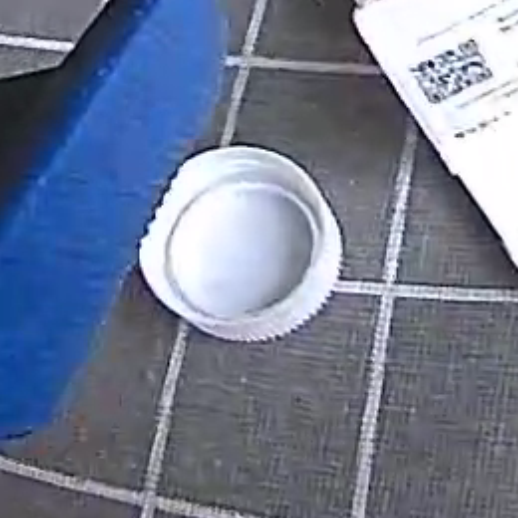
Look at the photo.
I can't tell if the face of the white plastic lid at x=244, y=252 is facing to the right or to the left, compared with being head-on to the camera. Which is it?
left
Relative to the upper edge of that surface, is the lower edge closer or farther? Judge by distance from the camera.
closer
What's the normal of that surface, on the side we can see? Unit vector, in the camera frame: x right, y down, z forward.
(-0.29, -0.29, -0.91)
